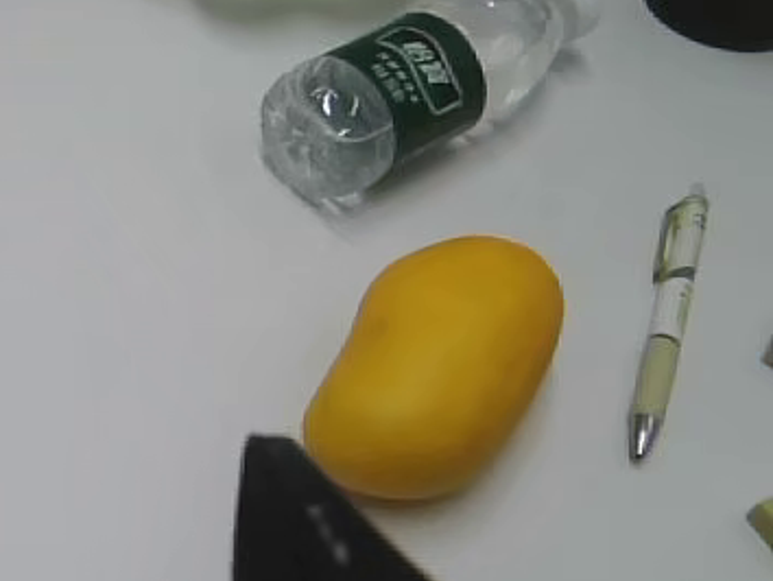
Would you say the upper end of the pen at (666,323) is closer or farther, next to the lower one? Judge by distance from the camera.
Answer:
farther
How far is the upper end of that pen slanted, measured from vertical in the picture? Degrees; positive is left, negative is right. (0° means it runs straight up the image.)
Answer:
-11
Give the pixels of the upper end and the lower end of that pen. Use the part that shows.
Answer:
(692,183) and (640,463)
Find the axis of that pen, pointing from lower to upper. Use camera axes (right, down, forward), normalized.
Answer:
[0.28, -0.71, 0.65]
